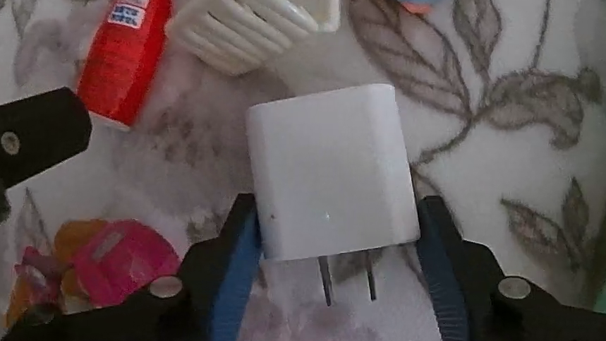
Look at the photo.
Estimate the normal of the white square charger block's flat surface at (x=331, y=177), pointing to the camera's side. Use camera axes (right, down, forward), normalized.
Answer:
(-0.13, 0.00, -0.99)
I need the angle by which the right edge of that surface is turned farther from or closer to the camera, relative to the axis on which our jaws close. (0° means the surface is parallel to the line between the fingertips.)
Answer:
Closer by 4°
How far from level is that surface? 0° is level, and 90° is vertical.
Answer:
7°
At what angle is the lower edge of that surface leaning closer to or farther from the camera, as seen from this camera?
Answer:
Farther by 1°
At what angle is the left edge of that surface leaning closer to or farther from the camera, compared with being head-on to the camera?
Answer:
Farther by 4°
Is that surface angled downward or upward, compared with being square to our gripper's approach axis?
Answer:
Up
